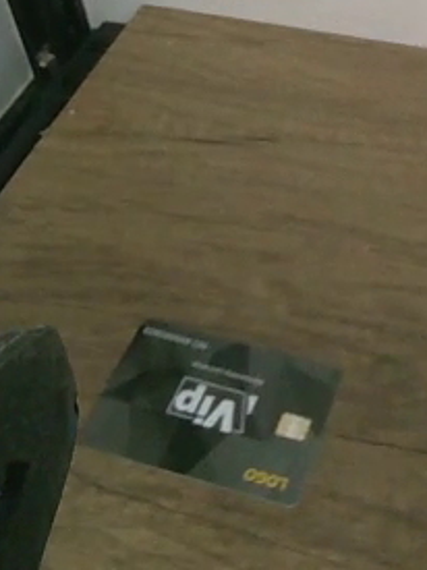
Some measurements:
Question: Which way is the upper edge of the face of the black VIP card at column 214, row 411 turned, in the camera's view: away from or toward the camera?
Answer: Away

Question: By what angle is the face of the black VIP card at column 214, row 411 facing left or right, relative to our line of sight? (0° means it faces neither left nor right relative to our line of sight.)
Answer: Left by 9°

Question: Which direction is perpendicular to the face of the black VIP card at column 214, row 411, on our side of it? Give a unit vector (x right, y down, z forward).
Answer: x=-0.14, y=-0.56, z=-0.82

